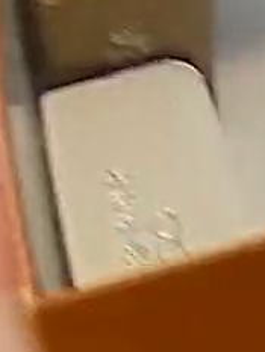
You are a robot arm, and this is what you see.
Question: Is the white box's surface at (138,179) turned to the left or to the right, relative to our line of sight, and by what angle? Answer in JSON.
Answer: {"direction": "left", "degrees": 4}

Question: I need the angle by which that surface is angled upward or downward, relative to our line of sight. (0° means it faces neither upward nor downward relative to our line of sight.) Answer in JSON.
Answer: {"direction": "up", "degrees": 47}

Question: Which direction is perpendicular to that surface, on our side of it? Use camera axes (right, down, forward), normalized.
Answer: [-0.05, -0.73, -0.68]

